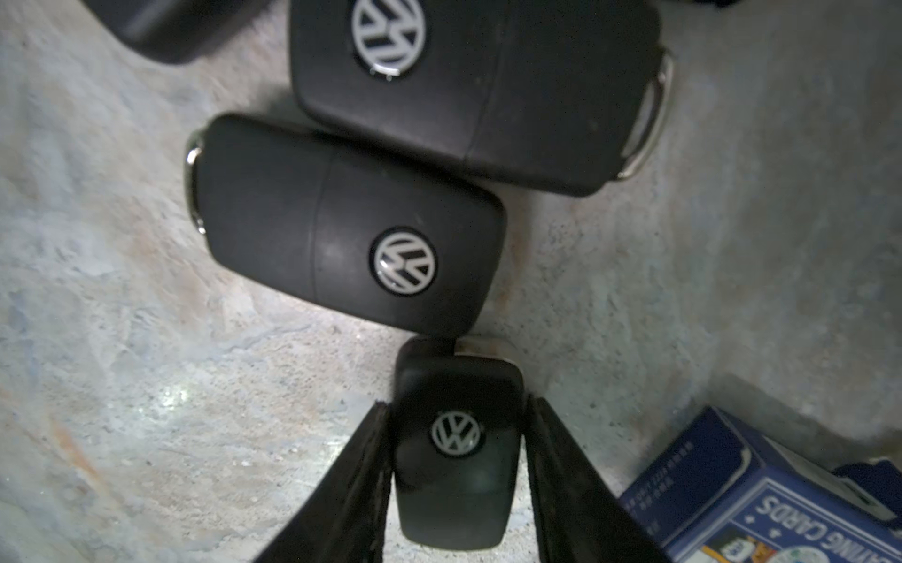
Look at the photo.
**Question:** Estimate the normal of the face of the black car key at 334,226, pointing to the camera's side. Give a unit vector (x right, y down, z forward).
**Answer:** x=-0.02, y=0.25, z=-0.97

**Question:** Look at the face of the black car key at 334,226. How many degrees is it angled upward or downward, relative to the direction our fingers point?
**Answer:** 12° up.

